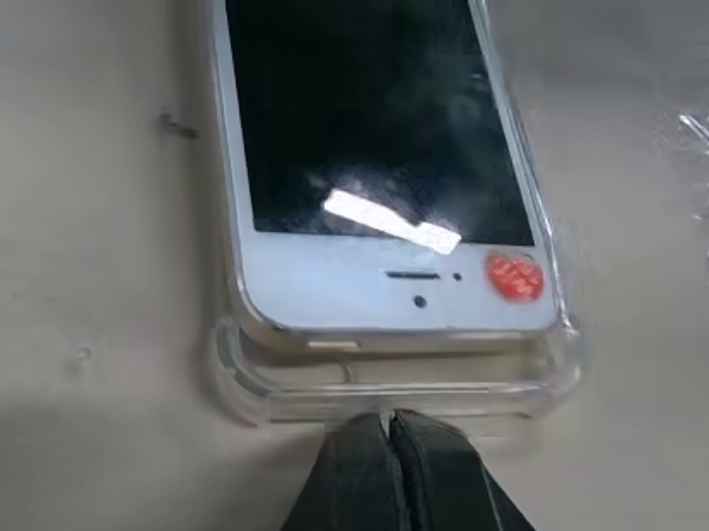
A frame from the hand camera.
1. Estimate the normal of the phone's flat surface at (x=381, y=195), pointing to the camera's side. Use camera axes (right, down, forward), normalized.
(0.28, -0.51, -0.81)
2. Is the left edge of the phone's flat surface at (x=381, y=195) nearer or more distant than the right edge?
Nearer
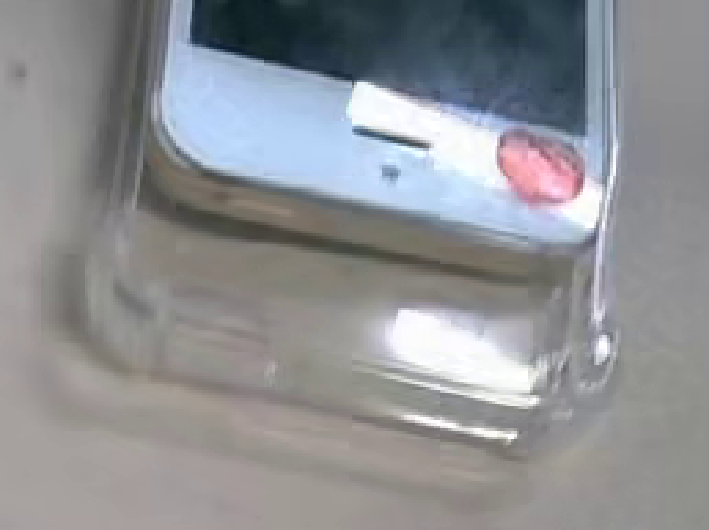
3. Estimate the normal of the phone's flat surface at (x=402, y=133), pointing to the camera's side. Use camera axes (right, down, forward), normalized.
(0.28, -0.54, -0.79)
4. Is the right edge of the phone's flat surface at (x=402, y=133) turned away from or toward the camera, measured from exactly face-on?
Away
